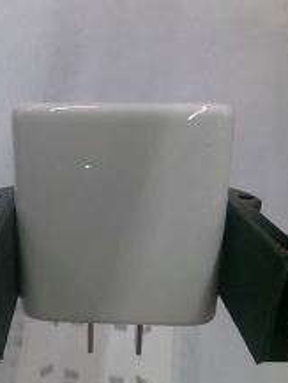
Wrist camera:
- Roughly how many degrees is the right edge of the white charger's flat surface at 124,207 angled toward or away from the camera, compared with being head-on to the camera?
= 3° away from the camera.
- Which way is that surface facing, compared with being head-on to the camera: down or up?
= Down.
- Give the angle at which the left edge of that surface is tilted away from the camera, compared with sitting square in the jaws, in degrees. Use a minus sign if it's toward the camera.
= 3
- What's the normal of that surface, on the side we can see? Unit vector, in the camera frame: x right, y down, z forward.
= (0.10, 0.17, -0.98)
